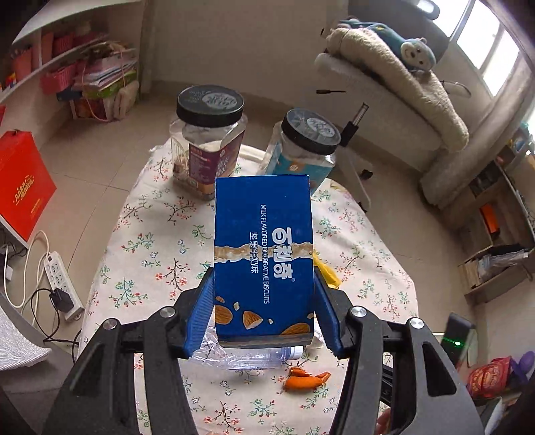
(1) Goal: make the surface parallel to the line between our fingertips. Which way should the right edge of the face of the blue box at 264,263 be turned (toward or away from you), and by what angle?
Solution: Turn it 1° away from me
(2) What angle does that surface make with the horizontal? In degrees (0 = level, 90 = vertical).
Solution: 28°
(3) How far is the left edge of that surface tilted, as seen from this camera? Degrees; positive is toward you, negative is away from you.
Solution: 0
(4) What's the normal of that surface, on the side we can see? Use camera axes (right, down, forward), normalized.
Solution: x=0.01, y=-0.20, z=-0.98
